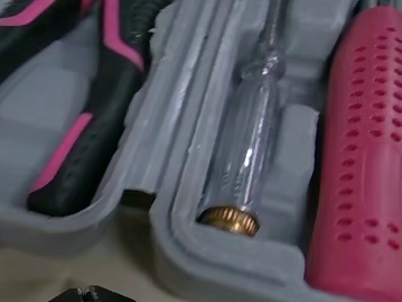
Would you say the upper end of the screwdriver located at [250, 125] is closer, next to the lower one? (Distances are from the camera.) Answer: No.
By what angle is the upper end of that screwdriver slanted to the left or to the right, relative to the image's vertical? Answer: 14 degrees right.
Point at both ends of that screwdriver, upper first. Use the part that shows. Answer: [282, 0] and [223, 231]
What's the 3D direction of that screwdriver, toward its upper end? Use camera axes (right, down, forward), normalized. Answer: [0.19, -0.70, 0.69]
